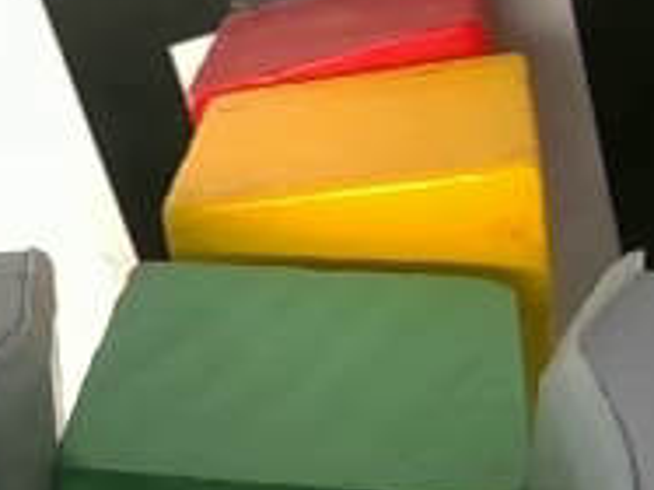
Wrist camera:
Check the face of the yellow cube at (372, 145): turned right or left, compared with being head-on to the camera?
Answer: left
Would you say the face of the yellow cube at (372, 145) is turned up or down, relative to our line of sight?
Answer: up
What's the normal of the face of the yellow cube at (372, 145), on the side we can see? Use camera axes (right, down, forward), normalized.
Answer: (-0.15, -0.89, -0.42)
